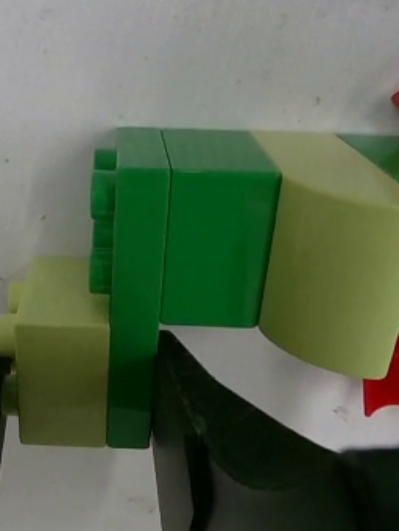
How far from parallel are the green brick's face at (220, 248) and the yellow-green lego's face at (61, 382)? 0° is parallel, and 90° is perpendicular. 3°
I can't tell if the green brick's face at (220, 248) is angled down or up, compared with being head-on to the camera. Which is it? Down
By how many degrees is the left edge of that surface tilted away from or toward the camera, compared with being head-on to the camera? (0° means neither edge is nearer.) Toward by 7°
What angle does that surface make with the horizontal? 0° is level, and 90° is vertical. 3°
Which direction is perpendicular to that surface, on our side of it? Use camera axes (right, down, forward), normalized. (0.08, 0.44, -0.90)
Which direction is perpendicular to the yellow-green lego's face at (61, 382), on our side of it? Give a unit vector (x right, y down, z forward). (0.13, 0.42, -0.90)
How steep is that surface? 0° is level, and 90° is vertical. 1°
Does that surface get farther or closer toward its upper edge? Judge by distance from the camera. Closer
